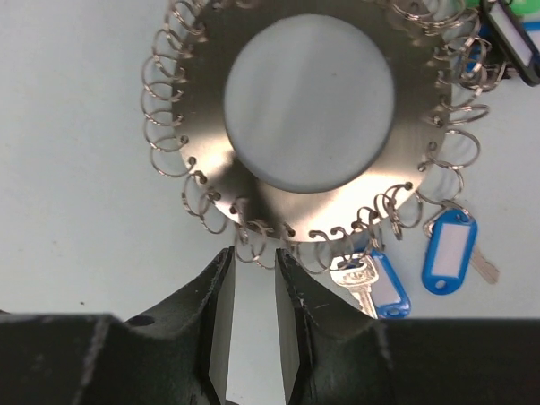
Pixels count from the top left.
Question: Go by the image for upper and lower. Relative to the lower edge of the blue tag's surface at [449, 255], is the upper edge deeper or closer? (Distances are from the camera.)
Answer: closer

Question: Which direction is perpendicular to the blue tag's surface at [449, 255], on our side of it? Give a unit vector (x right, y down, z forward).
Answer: x=-0.12, y=0.21, z=-0.97

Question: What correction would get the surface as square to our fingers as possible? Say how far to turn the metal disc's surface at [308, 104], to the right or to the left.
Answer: turn it right by 4°

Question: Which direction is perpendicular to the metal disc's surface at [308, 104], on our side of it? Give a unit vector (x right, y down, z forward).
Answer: x=-0.02, y=0.15, z=-0.99

